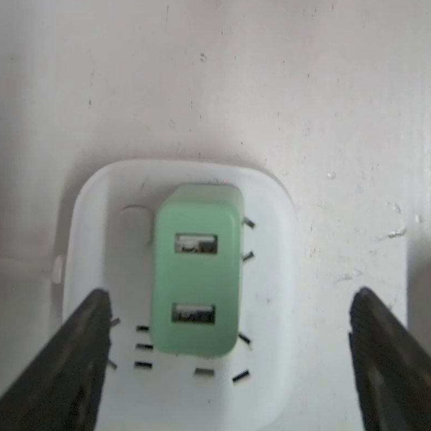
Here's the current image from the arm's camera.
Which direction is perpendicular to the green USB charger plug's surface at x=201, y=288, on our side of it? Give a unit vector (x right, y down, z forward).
(-0.07, 0.22, -0.97)
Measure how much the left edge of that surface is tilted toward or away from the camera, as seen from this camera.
6° away.
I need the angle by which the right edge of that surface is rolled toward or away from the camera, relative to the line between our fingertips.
3° toward.
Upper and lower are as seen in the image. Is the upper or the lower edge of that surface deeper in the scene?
Lower.
